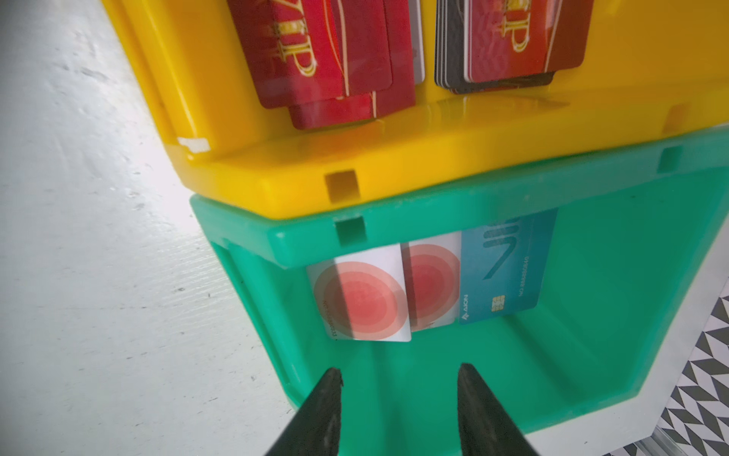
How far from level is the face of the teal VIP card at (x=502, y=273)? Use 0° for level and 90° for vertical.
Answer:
3°
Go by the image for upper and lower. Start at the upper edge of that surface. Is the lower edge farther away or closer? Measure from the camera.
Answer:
farther away
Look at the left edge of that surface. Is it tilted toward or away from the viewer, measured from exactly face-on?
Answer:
toward
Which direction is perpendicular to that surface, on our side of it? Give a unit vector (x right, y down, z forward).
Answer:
[0.11, 0.38, -0.92]
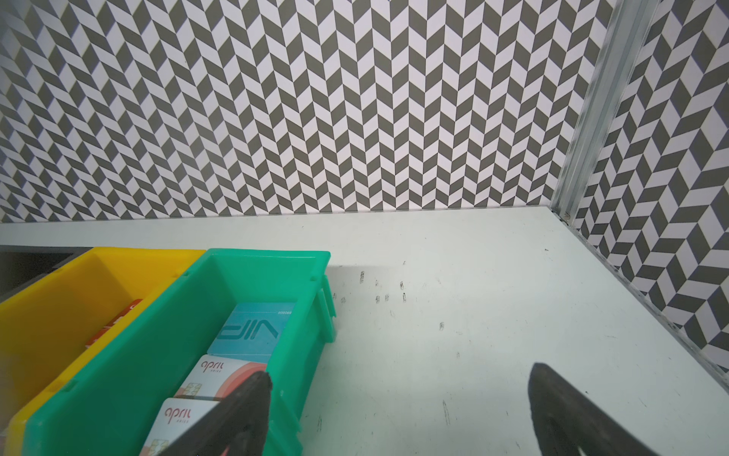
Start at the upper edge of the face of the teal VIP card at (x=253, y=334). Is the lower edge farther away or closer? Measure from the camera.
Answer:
closer
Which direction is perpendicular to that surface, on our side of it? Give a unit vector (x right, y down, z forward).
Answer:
[-0.01, -0.85, -0.52]
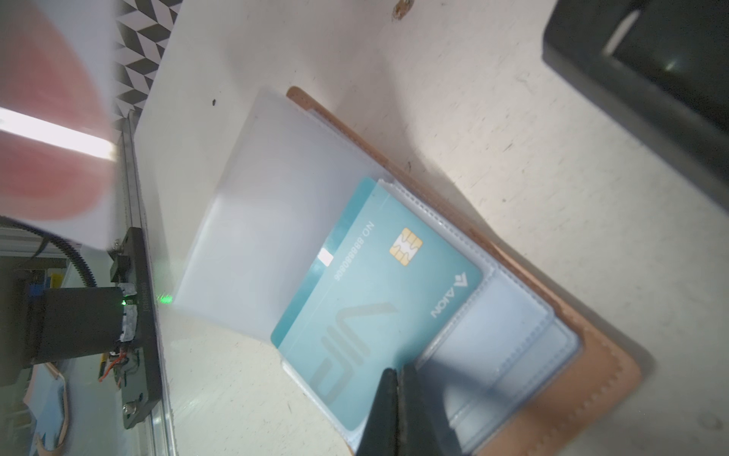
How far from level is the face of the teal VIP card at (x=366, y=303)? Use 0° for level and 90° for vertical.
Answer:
16°
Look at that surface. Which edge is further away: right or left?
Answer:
left
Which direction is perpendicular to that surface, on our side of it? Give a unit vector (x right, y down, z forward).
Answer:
[-0.36, -0.04, -0.93]
